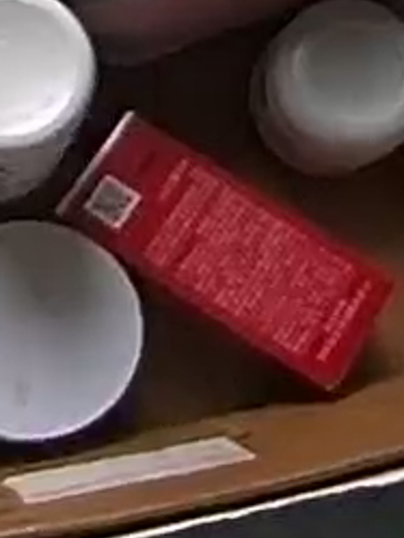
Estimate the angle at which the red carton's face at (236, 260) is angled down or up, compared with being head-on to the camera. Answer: Up by 8 degrees.
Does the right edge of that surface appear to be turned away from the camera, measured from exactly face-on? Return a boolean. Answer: True
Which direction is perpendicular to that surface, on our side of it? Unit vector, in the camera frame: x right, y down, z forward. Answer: x=0.16, y=-0.13, z=-0.98
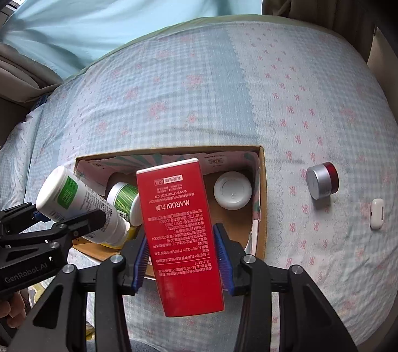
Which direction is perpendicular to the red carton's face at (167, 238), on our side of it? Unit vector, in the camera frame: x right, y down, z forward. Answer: x=-0.05, y=-0.21, z=-0.98
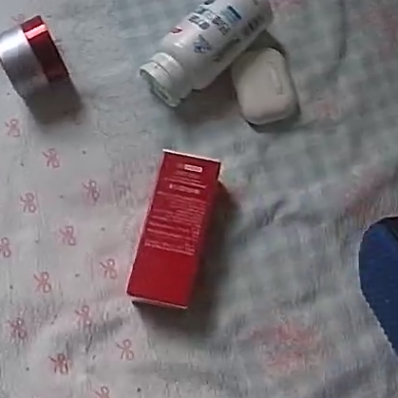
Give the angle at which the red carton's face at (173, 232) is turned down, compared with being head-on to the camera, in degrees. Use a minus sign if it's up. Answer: -12
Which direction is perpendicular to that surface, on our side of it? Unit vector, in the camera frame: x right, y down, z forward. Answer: x=0.07, y=-0.27, z=-0.96
